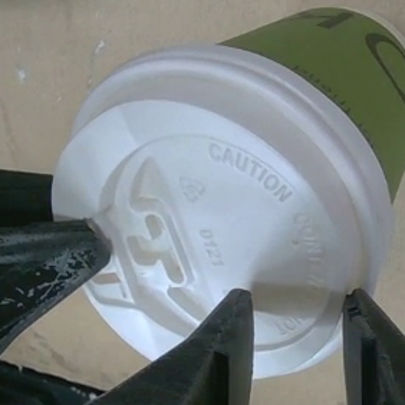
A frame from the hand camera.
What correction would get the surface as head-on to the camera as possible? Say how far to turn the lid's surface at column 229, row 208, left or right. turn it right by 28 degrees
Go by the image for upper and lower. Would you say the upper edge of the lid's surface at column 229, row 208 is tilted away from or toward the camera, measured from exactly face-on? toward
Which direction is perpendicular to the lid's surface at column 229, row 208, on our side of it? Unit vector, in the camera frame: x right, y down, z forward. (-0.44, 0.49, -0.75)
